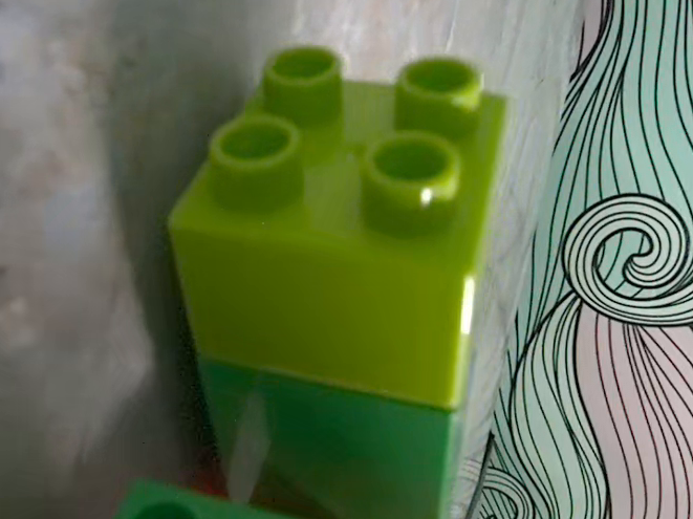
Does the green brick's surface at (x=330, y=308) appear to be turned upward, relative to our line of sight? no
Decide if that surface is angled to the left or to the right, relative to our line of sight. left
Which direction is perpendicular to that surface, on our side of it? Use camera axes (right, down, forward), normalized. x=-0.24, y=0.61, z=-0.76
